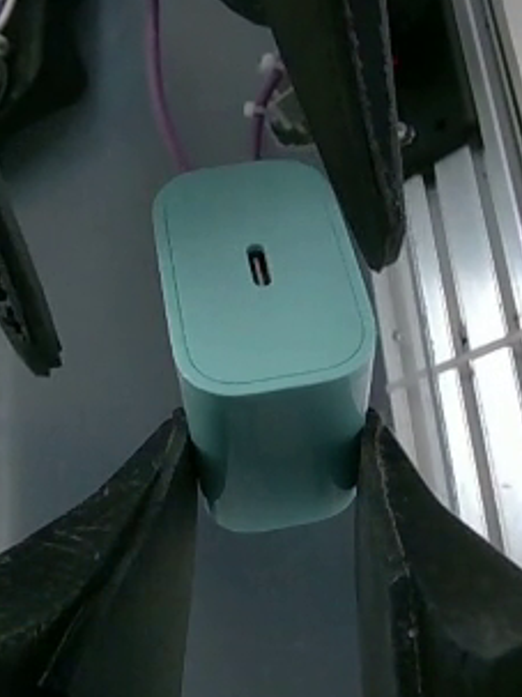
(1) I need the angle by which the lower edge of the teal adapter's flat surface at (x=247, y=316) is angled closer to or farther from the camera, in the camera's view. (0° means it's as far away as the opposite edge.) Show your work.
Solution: Normal (right, down, forward): (-0.06, -0.57, -0.82)
Result: Closer by 37°
